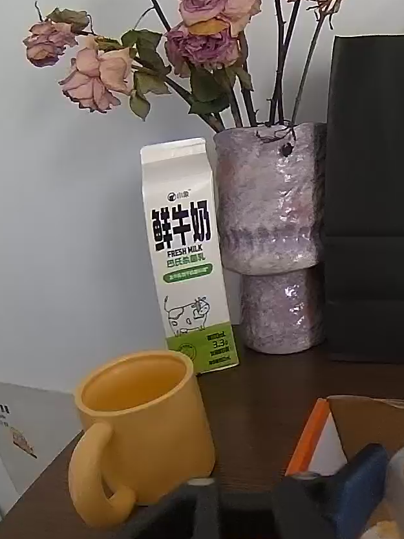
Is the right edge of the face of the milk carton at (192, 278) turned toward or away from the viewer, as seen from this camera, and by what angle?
Away from the viewer by 7°.
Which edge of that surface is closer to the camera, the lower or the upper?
The upper edge.
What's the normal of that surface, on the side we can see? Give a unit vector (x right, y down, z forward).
x=0.14, y=0.18, z=-0.97
